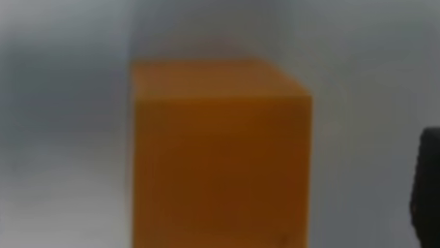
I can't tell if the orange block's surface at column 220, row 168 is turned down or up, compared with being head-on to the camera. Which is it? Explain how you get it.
Normal (right, down, forward): (0.16, 0.26, -0.95)
Result: Down.

